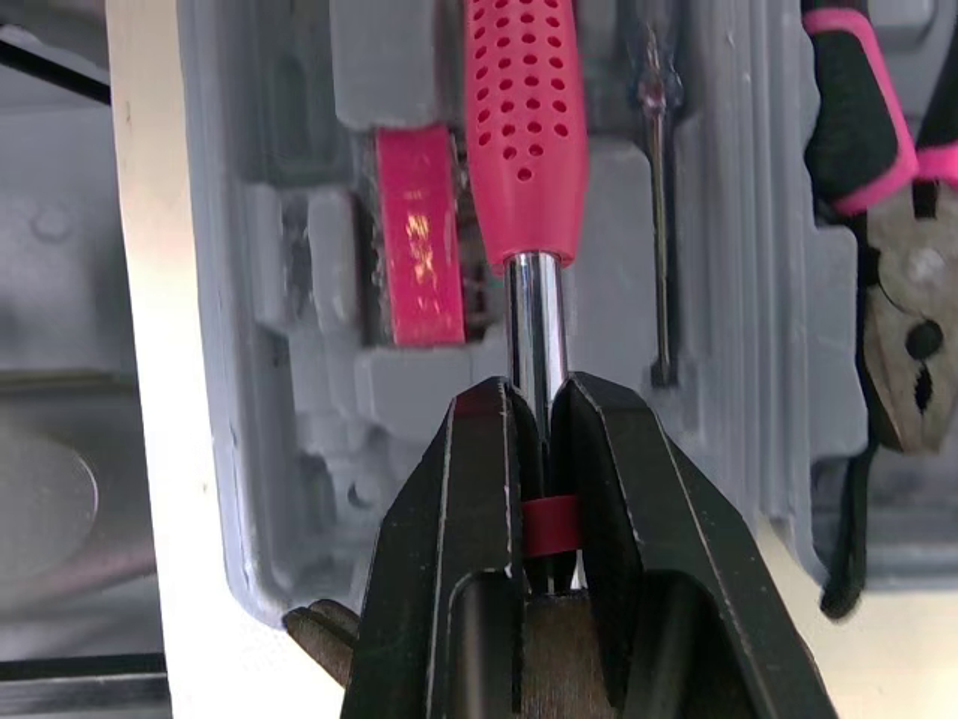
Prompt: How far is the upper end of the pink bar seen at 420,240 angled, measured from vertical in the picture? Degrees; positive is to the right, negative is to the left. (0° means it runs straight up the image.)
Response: -5

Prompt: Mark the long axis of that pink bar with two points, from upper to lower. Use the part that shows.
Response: 410,128 and 429,346

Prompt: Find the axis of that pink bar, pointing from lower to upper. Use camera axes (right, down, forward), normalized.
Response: (-0.08, -0.99, -0.09)

